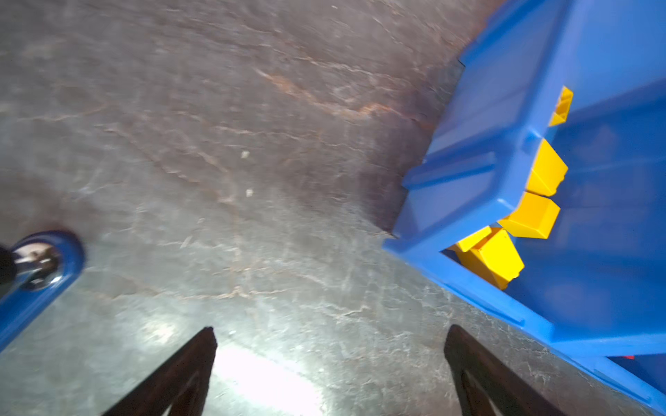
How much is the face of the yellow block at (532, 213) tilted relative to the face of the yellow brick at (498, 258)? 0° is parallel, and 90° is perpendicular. 38°
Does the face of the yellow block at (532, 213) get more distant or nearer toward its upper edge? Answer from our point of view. More distant
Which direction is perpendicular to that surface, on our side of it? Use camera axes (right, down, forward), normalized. x=-0.35, y=-0.33, z=-0.87
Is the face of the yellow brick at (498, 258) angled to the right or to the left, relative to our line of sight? Right
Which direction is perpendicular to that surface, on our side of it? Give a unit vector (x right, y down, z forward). x=0.20, y=-0.01, z=-0.98
